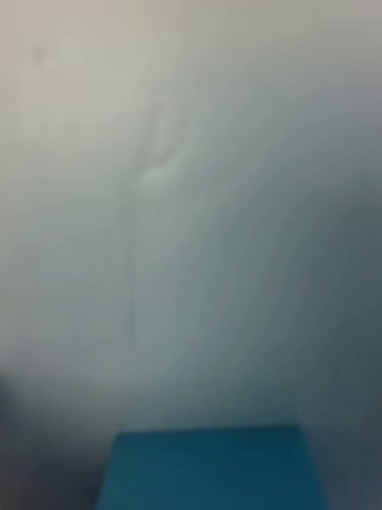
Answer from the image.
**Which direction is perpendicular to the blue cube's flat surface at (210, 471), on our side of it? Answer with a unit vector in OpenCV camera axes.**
[-0.02, -0.97, -0.23]

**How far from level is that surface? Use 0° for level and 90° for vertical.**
90 degrees.

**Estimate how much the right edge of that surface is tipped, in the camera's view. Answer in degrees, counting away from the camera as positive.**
-2

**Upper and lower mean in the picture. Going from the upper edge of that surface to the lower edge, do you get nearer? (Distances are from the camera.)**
Yes.

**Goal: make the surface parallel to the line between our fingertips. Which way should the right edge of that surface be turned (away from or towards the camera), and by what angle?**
Turn it 2 degrees away from the camera.

